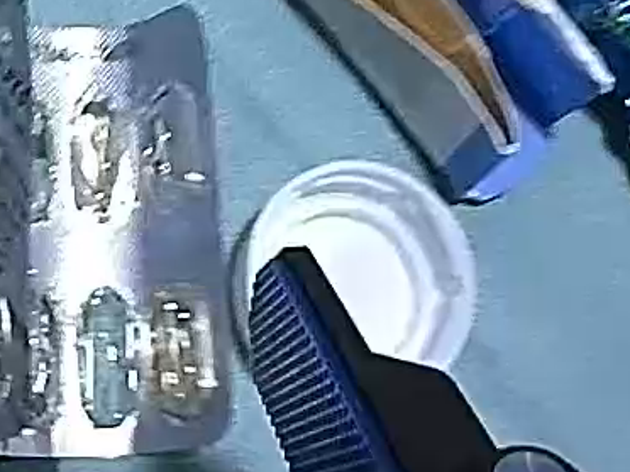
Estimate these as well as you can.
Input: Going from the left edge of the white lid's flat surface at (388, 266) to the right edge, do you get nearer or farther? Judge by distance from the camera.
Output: farther
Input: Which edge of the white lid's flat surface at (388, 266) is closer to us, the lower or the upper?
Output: lower
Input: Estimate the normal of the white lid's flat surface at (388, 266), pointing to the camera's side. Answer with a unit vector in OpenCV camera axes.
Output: x=0.27, y=-0.18, z=-0.95
